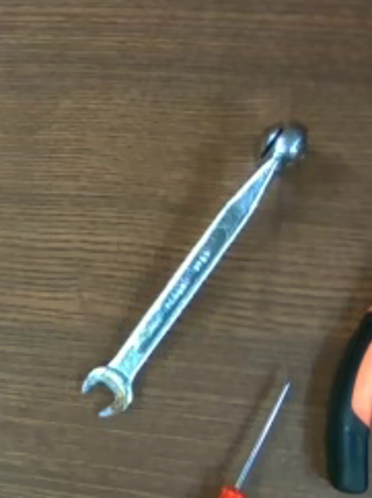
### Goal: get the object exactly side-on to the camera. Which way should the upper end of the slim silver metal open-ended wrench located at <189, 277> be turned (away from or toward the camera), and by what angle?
turn it toward the camera by 1°

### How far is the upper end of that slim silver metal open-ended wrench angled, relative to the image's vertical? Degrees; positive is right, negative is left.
36

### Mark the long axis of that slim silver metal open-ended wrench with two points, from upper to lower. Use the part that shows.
<298, 128> and <93, 410>

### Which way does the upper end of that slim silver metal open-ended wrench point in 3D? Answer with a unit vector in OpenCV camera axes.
[0.56, -0.82, 0.04]

